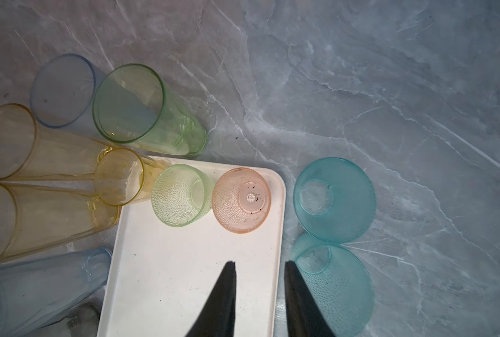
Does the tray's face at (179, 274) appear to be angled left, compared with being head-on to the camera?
Yes.
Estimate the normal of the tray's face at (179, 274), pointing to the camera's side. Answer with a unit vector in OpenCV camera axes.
x=-0.18, y=-0.12, z=-0.98
